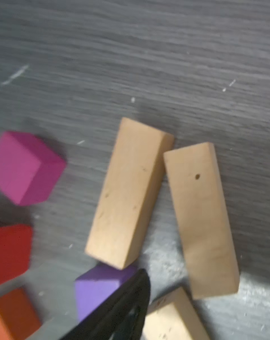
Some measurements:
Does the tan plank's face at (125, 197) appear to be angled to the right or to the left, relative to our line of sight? To the left.
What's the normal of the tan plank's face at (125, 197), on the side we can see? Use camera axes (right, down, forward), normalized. (-0.55, 0.05, -0.84)
